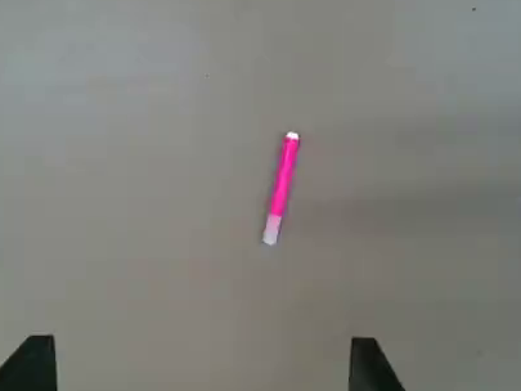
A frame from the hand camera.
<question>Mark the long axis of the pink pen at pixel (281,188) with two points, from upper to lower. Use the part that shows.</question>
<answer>(293,132) and (269,244)</answer>
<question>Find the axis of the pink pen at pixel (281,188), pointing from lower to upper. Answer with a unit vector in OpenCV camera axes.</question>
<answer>x=0.20, y=-0.96, z=-0.20</answer>
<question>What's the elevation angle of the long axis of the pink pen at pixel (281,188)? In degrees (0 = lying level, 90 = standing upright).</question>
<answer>0°.</answer>
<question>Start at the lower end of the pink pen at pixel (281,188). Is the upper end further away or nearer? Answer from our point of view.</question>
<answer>Nearer.</answer>
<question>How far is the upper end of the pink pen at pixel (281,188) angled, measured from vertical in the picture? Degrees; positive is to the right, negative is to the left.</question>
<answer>12</answer>
